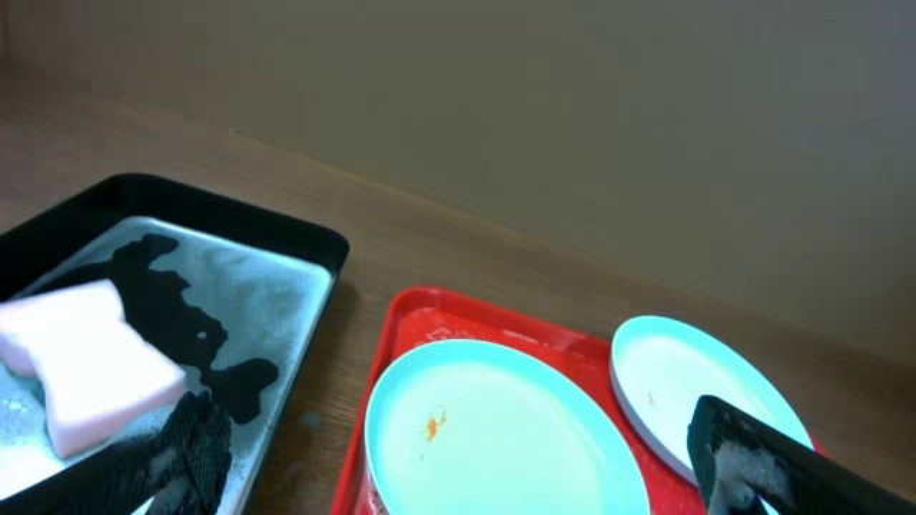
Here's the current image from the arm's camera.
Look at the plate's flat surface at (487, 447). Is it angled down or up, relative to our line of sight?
up

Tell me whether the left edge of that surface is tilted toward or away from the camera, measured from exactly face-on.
toward the camera

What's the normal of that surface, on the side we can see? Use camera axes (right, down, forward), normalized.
(0.33, -0.80, -0.50)

